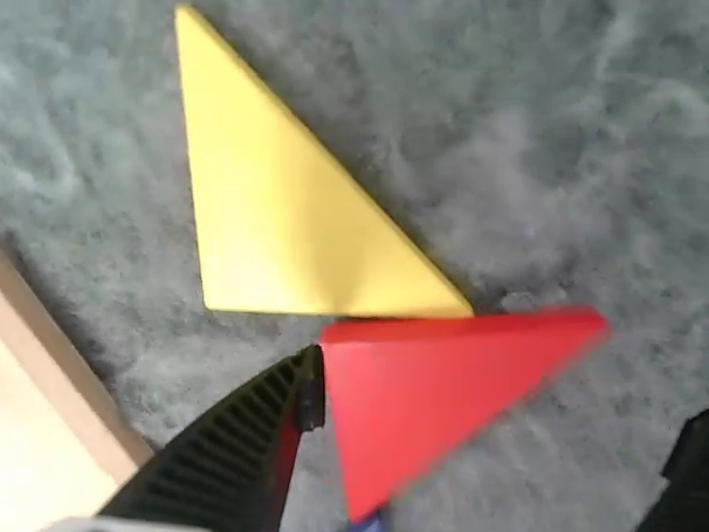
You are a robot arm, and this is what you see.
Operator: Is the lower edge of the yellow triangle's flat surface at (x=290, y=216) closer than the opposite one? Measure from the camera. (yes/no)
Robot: No
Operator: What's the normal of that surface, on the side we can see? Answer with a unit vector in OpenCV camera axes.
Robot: [-0.05, 0.39, -0.92]
